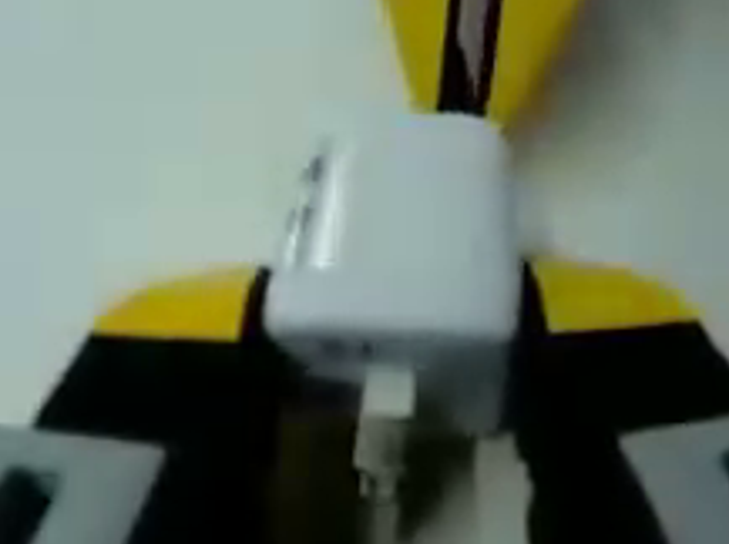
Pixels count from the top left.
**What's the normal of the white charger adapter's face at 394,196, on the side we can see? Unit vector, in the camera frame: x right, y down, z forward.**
(0.00, -0.68, -0.74)

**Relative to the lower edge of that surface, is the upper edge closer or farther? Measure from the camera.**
Farther.

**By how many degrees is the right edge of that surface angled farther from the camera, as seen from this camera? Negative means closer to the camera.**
2

